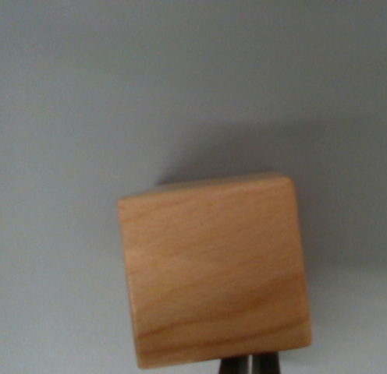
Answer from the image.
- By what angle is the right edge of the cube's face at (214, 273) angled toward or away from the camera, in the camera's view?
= toward the camera by 4 degrees
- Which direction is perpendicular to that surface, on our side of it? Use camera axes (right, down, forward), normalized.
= [-0.11, 0.04, -0.99]
